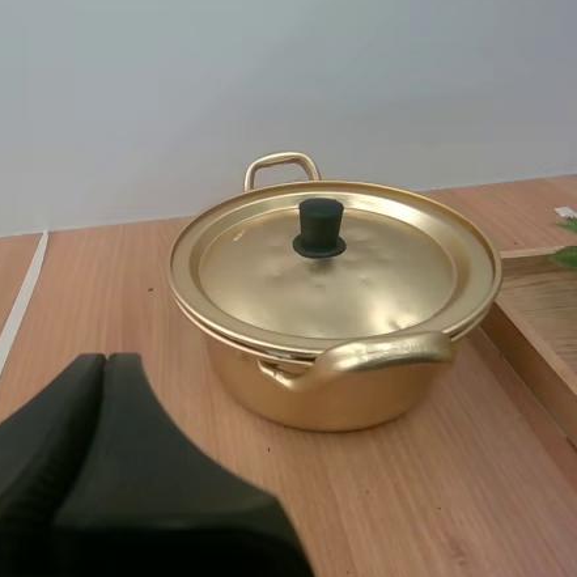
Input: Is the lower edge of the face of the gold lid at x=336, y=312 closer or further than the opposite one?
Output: Closer
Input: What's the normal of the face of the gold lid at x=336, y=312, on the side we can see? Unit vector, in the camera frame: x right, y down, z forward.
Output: [-0.01, -0.80, -0.60]
